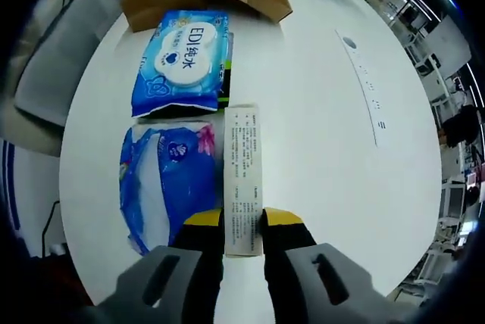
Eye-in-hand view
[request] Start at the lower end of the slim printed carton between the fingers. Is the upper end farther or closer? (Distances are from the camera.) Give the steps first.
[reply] Ends: upper (x=243, y=104); lower (x=243, y=257)
Axis, lower to upper (right, down, forward): [0.00, -0.97, 0.25]
Result: farther
